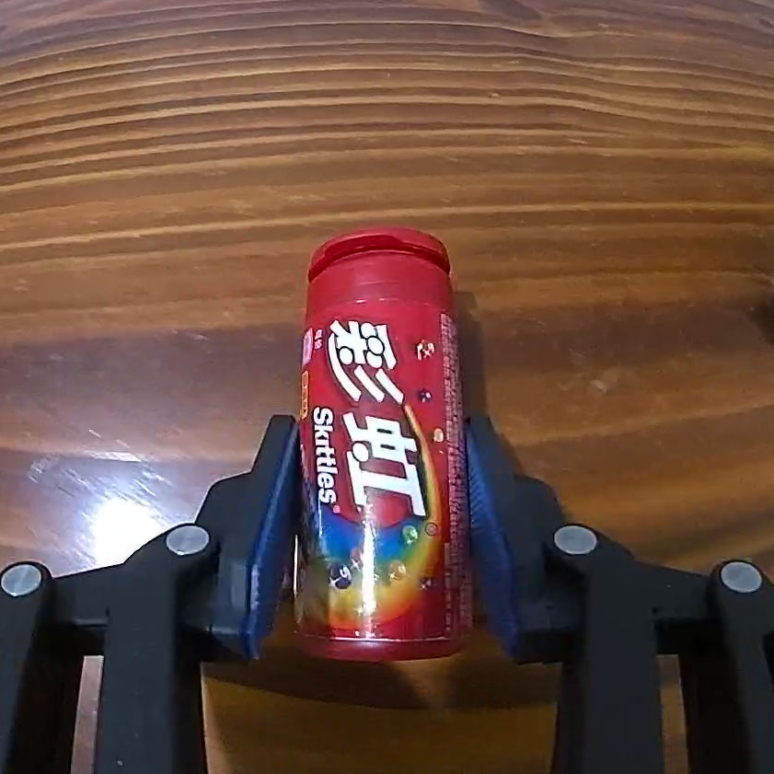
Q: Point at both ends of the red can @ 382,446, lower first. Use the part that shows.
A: 388,660 and 375,229
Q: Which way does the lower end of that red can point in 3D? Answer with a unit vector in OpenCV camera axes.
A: [0.03, 0.95, -0.31]
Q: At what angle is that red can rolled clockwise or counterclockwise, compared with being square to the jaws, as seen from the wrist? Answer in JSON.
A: {"direction": "CCW", "degrees": 2}
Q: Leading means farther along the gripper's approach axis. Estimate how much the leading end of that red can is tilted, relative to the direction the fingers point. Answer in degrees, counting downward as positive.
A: -46
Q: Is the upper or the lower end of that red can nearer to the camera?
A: lower
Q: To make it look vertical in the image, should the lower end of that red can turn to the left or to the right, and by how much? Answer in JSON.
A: {"turn": "left", "degrees": 2}
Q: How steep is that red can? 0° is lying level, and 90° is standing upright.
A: 3 degrees
